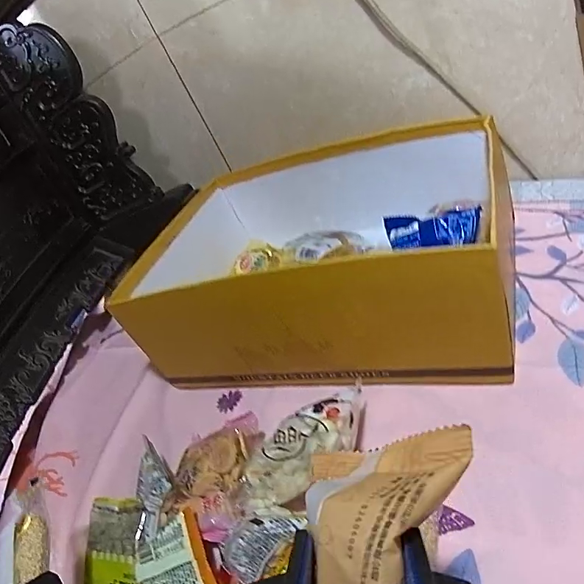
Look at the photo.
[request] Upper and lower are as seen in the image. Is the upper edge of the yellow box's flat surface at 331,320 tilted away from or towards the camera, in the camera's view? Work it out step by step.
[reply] Normal (right, down, forward): (-0.31, 0.68, -0.67)
Result: Towards
